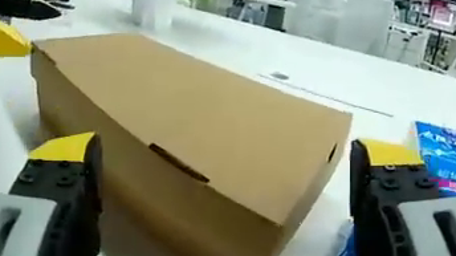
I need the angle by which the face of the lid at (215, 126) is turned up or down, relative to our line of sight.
up by 60°

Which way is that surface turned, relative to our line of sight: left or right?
right

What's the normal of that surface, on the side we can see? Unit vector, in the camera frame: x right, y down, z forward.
x=0.18, y=-0.85, z=-0.49

